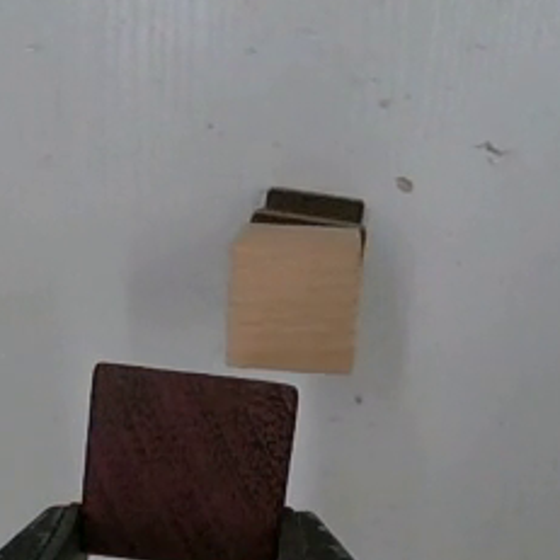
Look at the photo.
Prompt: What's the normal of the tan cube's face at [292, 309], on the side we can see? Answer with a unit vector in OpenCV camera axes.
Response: (-0.08, 0.21, -0.97)

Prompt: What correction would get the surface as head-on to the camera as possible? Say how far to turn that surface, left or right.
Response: turn it right by 4°

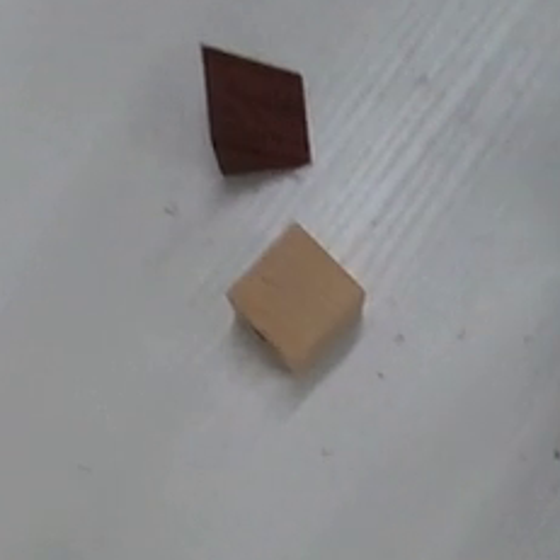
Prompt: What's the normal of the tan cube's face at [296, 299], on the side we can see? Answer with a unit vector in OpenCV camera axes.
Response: (-0.05, -0.22, -0.97)

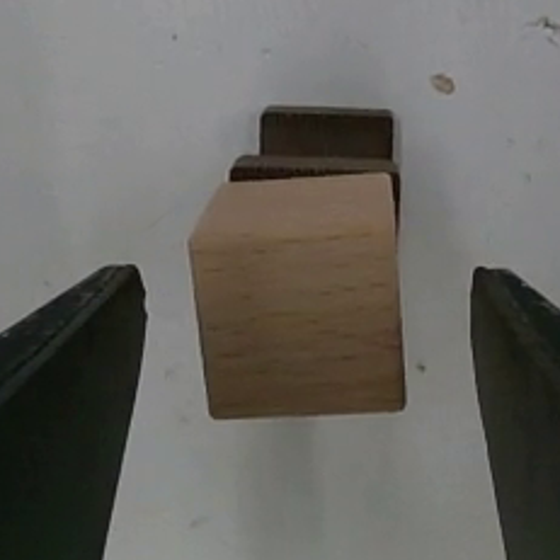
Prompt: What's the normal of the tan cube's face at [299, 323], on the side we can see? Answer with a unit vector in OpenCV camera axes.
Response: (-0.09, 0.28, -0.96)

